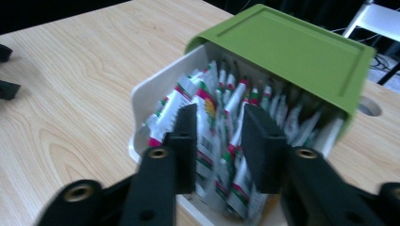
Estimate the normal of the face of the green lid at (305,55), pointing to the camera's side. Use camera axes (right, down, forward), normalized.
(0.12, -0.66, -0.74)
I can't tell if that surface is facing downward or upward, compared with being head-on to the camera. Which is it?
up
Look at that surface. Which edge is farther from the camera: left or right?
right
